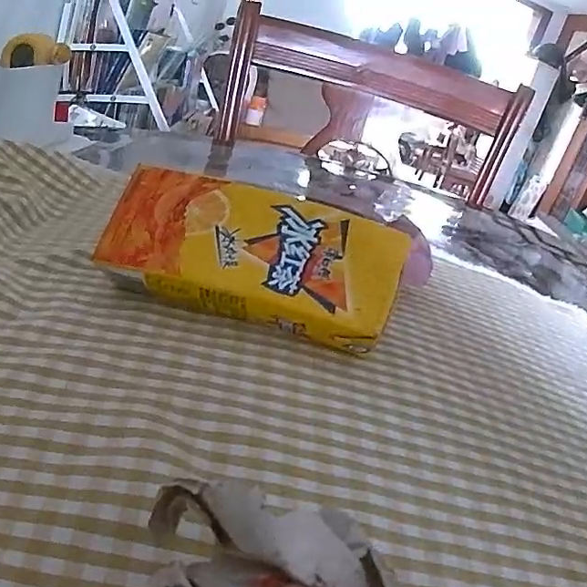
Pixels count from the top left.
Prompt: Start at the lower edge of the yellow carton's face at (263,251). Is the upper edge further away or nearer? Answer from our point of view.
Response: Further away

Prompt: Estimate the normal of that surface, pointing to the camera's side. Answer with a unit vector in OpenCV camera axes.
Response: [0.00, -0.36, -0.93]

